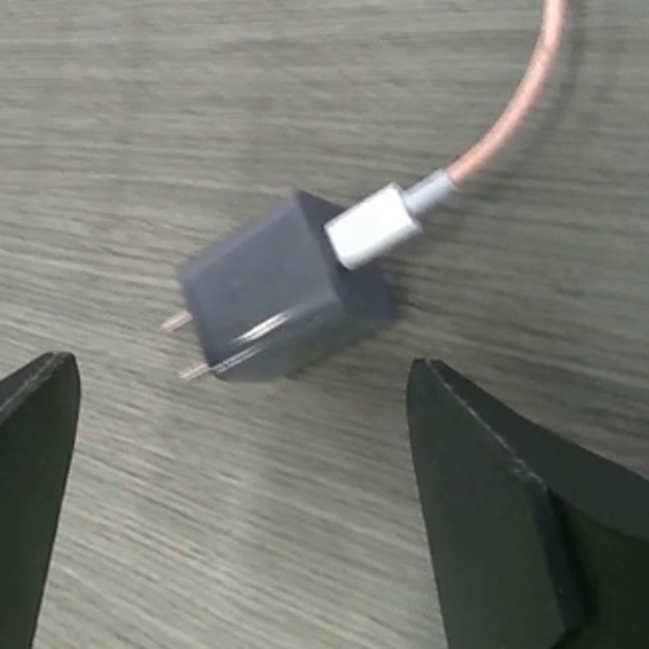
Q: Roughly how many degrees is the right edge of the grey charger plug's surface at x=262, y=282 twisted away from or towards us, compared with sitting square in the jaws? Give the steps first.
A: Normal (right, down, forward): (-0.45, -0.06, -0.89)
Line between the fingertips: (1.00, 0.01, 0.09)
Result: Towards us by 32 degrees.
